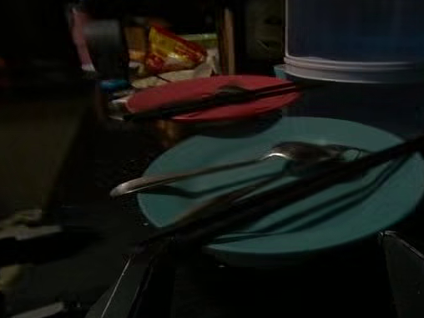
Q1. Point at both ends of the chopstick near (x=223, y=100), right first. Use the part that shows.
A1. (x=319, y=82) and (x=124, y=119)

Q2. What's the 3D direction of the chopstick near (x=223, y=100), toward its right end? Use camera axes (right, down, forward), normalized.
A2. (0.82, -0.26, 0.51)

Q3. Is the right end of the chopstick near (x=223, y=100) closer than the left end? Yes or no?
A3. no

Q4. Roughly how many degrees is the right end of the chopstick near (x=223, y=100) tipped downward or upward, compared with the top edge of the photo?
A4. 11° upward

